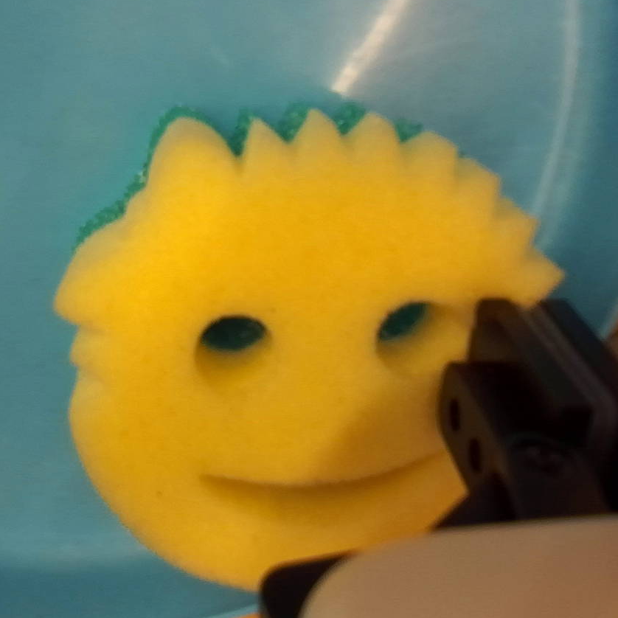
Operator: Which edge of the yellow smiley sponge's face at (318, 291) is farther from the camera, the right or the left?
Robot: Right
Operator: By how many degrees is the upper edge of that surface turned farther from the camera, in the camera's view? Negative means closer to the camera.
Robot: -22
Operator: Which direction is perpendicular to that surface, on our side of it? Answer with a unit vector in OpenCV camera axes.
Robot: [0.25, 0.38, -0.89]
